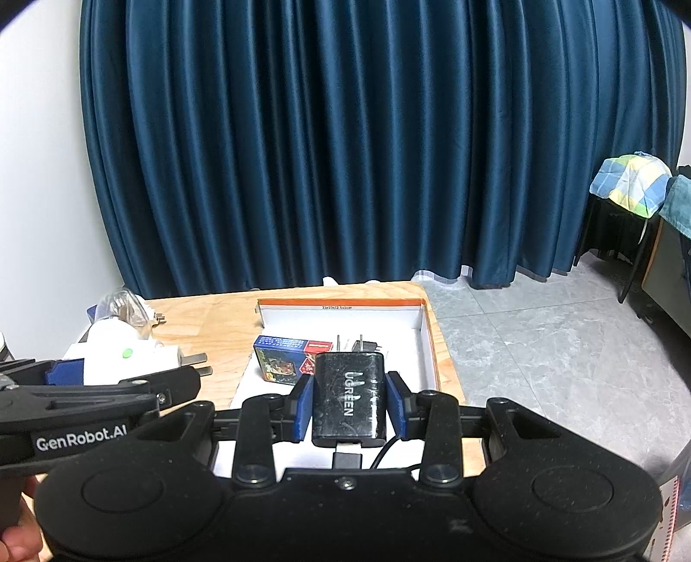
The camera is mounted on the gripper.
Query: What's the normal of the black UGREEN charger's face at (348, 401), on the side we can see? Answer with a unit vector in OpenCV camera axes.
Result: x=-0.06, y=-0.72, z=-0.69
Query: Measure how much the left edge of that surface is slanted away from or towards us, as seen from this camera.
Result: Away by 4°
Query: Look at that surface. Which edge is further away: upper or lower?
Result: Upper
